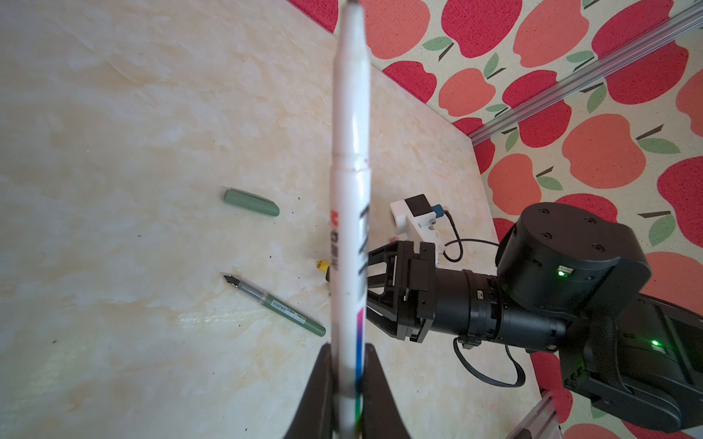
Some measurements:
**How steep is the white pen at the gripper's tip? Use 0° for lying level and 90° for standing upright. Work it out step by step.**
Ends: lower x=346, y=438; upper x=353, y=1
Axis, upper to lower (right, down, forward): (-0.02, 0.95, 0.30)
Up: (0.64, -0.29, -0.71)
Result: 30 degrees

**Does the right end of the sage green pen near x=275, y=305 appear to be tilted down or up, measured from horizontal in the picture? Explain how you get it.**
Ends: right x=325, y=333; left x=223, y=275
Result: down

